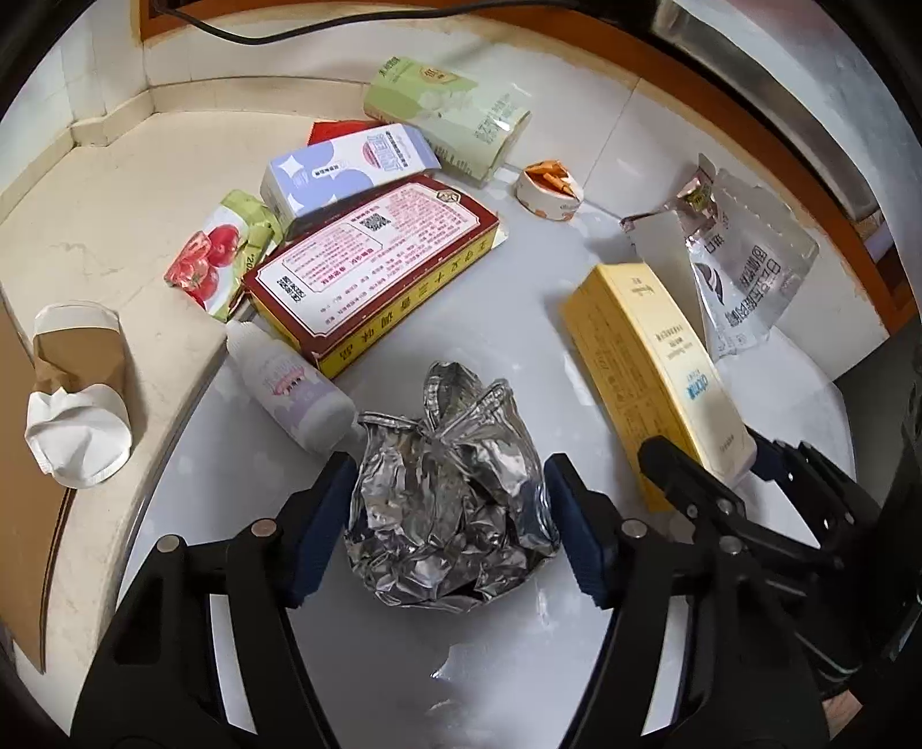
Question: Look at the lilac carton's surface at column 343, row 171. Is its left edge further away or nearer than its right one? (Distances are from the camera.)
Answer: Nearer.

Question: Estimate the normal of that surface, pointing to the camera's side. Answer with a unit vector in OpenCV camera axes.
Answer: [0.59, 0.01, -0.81]

